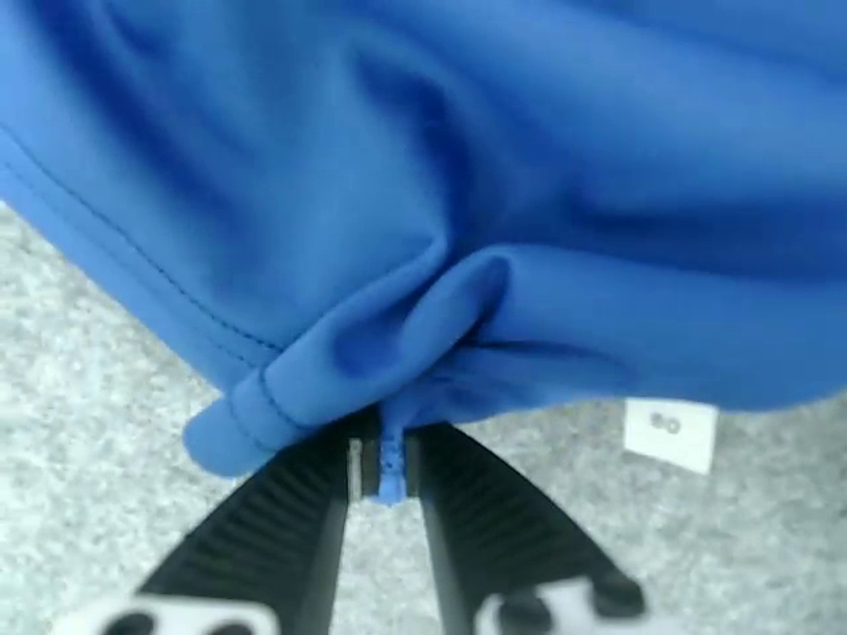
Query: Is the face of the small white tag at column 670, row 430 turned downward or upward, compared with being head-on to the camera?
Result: down
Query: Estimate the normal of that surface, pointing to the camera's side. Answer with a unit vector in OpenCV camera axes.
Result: (-0.05, 0.38, -0.92)
